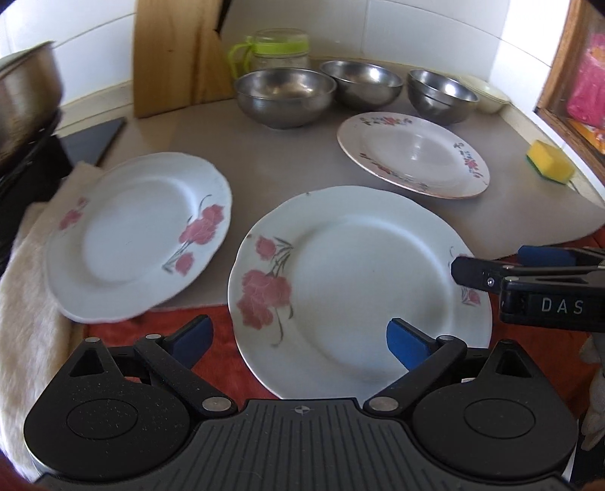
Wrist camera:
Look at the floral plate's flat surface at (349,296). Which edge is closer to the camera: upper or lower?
Lower
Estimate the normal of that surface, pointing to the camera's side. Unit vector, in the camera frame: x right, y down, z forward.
x=0.03, y=-0.58, z=-0.82
